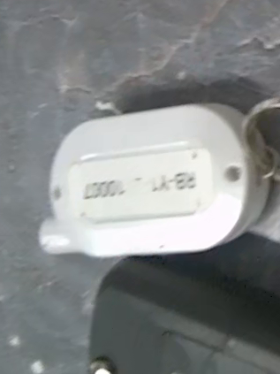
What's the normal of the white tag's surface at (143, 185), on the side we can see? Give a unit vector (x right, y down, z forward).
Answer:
[-0.70, 0.13, -0.70]
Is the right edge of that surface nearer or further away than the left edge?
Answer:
nearer
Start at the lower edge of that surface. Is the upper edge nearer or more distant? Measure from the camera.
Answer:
nearer
